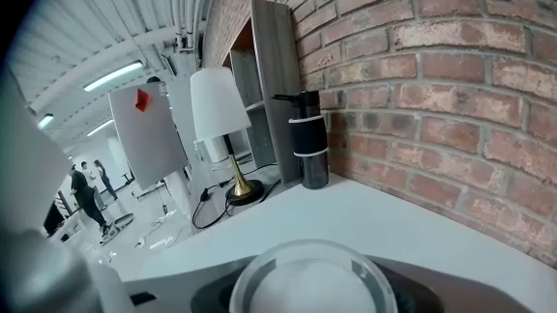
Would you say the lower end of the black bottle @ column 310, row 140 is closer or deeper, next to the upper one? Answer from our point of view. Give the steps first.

Ends: lower column 316, row 188; upper column 303, row 90
Axis, upper to lower (right, down, forward): [0.20, 0.95, 0.24]
Result: deeper

